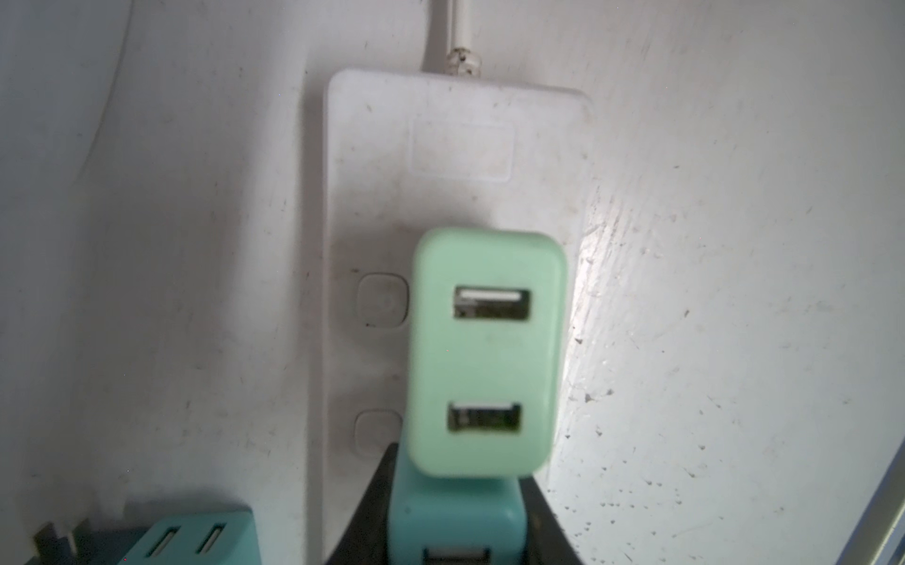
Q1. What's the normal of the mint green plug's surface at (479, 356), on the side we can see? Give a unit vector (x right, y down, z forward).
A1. x=0.06, y=0.18, z=-0.98

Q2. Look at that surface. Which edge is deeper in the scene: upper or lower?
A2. the lower edge

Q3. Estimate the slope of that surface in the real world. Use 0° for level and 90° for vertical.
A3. 2°

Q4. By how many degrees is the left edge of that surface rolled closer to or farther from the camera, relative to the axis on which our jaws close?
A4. 2° closer to the camera

